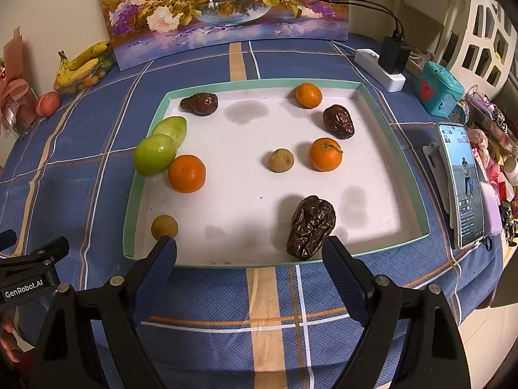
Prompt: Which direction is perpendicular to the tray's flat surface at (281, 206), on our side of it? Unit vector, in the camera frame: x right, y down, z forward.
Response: x=-0.04, y=-0.43, z=-0.90

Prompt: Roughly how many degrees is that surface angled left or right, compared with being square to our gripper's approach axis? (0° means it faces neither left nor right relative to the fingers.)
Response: left by 7°

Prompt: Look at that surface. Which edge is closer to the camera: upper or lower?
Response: lower

